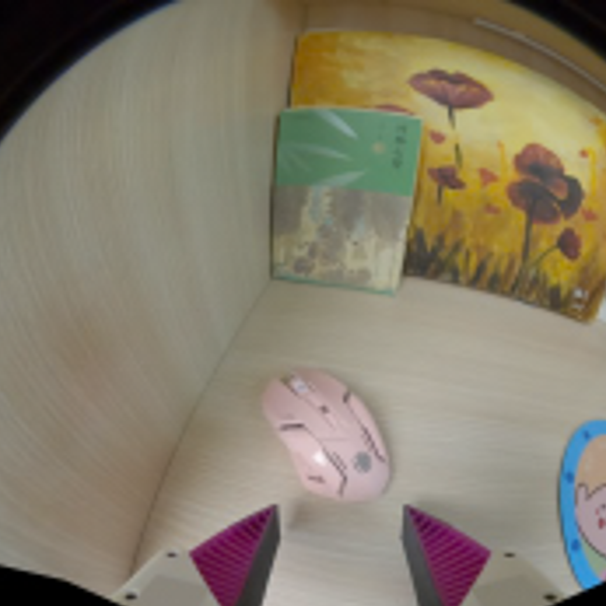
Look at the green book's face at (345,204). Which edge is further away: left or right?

left

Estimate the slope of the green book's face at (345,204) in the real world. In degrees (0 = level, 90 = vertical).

77 deg

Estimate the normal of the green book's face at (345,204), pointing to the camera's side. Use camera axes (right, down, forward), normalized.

(-0.28, 0.36, -0.89)

